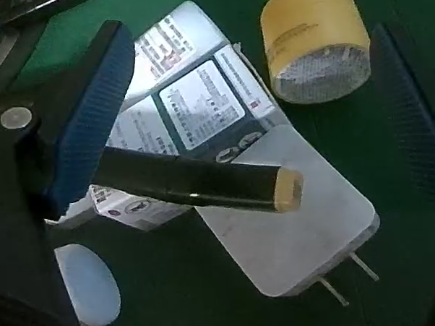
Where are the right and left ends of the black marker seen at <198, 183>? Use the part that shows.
<303, 192> and <94, 165>
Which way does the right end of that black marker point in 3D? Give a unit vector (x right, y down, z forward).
(0.87, 0.07, -0.48)
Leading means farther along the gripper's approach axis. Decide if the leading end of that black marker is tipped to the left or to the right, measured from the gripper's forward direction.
To the left
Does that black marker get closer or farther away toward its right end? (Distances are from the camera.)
Closer
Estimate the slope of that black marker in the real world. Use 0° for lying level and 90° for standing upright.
5°
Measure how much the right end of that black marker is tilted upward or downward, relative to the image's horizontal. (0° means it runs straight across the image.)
7° downward
